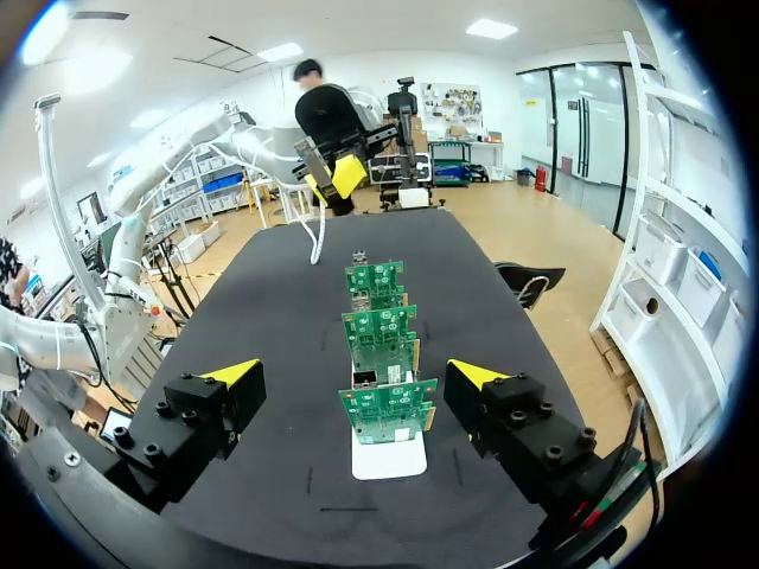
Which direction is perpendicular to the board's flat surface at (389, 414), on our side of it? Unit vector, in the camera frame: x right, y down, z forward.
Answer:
x=0.09, y=0.56, z=-0.82
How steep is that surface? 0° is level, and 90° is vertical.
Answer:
89 degrees
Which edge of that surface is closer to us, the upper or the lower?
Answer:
upper
